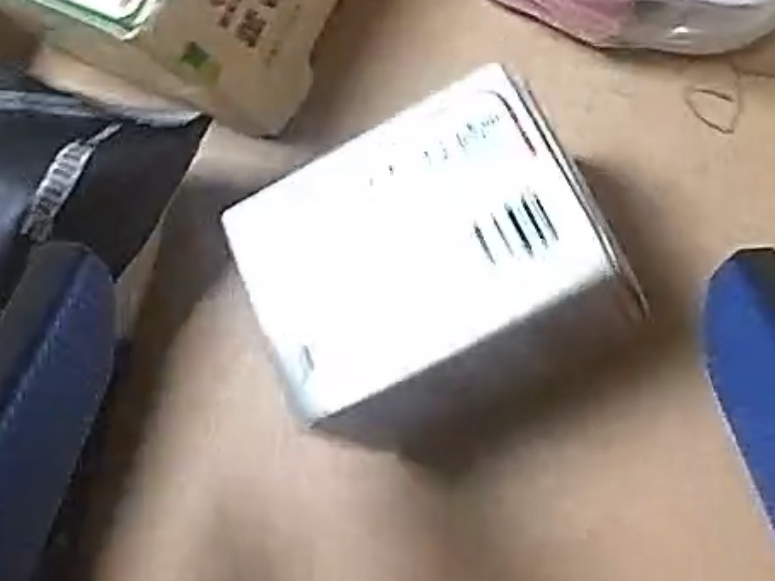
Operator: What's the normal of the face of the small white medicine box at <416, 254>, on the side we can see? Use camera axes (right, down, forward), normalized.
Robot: (-0.47, -0.17, -0.87)
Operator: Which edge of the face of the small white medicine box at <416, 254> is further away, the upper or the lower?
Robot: Upper
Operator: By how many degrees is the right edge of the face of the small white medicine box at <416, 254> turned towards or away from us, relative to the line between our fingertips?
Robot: 27° towards
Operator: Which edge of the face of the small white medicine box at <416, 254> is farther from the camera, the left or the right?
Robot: Left
